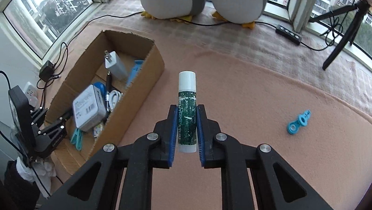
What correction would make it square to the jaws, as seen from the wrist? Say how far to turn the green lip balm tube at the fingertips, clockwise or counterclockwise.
0 deg
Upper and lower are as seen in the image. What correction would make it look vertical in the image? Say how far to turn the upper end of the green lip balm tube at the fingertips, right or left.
0 deg
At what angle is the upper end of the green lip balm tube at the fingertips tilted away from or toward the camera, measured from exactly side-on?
away by 11 deg
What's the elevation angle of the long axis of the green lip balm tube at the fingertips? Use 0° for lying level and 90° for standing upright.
6 deg
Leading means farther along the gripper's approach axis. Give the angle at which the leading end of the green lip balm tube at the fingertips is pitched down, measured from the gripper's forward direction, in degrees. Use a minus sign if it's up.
-49
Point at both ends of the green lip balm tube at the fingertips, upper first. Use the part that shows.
column 187, row 71 and column 187, row 152
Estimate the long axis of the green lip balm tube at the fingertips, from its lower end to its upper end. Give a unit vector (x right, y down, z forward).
[0.01, -0.97, 0.23]
